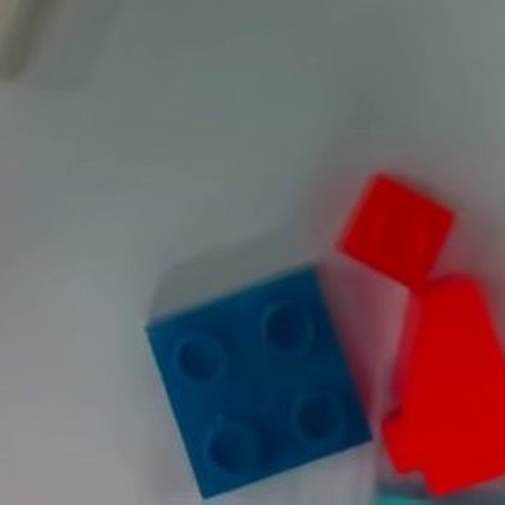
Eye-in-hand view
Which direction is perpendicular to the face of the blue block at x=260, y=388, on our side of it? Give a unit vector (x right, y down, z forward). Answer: x=0.02, y=0.04, z=-1.00
